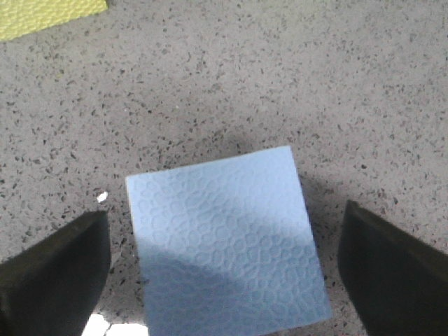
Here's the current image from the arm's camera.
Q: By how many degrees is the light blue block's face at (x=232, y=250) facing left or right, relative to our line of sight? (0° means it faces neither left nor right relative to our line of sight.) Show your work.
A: Normal (right, down, forward): [0.10, -0.19, -0.98]
Result: 7 degrees right
